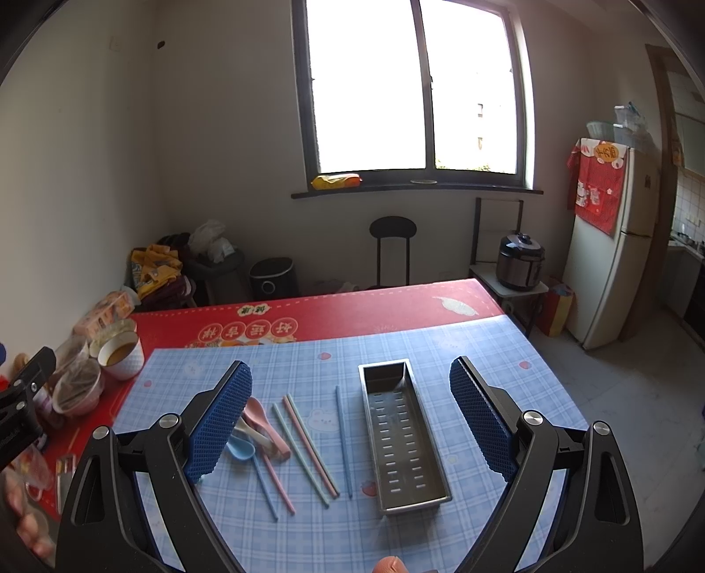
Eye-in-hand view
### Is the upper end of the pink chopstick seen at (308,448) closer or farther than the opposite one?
farther

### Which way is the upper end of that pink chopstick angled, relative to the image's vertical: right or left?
left

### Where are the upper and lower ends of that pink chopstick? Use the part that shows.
(284,396) and (336,497)

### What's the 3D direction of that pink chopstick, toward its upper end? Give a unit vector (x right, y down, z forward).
(-0.48, -0.41, 0.78)

